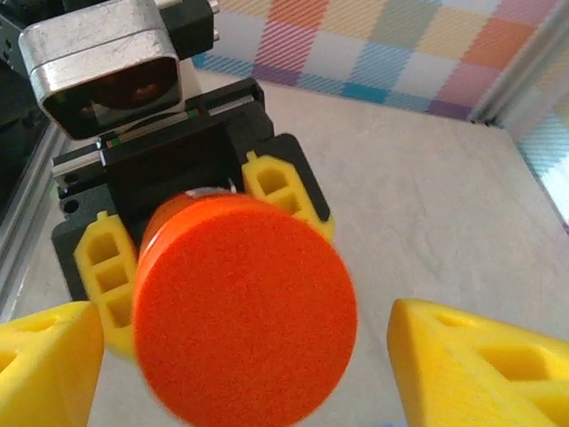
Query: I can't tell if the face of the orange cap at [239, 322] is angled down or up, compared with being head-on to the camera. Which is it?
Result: Down
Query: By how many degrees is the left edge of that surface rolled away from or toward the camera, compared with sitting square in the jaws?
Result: 8° toward the camera
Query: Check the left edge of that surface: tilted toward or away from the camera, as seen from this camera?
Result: Toward the camera
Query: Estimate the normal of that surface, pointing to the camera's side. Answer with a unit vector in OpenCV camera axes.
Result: x=0.24, y=0.09, z=-0.97
